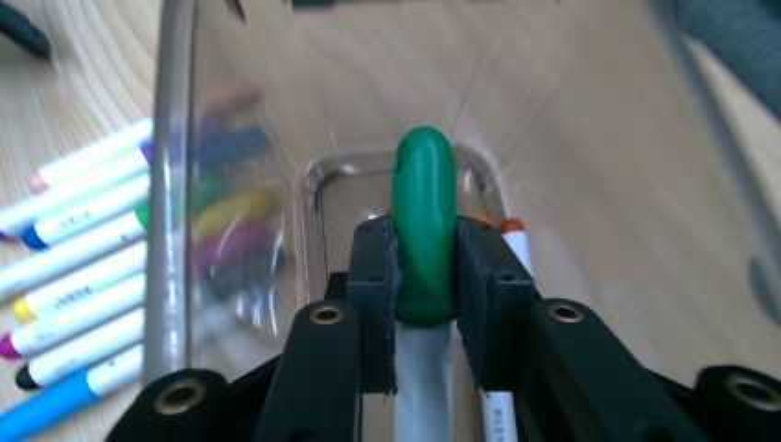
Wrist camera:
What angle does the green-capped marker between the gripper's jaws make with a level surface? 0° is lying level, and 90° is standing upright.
5 deg
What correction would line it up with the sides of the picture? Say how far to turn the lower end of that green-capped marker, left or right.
Turn it 1 deg left
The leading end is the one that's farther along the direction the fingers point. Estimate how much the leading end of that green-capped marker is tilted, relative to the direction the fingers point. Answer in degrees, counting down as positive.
-59
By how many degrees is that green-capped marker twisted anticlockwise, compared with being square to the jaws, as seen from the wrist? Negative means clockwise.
0
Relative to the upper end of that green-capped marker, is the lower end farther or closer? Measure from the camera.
Closer
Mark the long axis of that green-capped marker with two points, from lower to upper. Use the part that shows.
(428, 325) and (425, 127)
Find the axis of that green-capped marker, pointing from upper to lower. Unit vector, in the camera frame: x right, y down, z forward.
[0.00, 0.97, -0.23]
